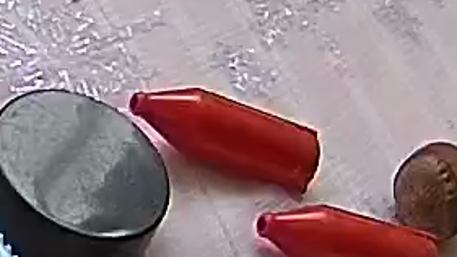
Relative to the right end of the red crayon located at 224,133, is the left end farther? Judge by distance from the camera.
No.
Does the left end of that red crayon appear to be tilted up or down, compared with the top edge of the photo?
Up.
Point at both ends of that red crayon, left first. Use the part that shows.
130,100 and 316,167
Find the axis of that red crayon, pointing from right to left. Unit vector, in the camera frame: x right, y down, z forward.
[-0.82, -0.27, -0.50]
